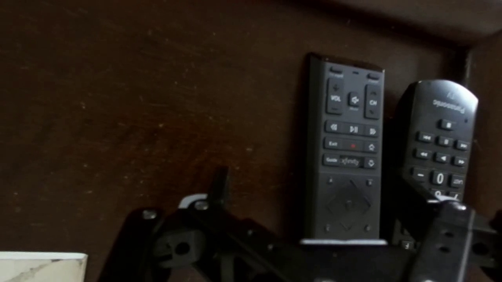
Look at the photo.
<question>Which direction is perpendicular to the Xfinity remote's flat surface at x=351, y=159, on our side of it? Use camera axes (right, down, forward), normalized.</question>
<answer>x=0.24, y=-0.07, z=-0.97</answer>
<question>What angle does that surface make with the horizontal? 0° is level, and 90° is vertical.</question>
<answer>6°</answer>
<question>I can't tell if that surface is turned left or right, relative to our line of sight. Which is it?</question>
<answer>right</answer>
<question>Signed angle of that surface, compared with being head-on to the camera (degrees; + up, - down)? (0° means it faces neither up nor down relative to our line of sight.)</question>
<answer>1</answer>
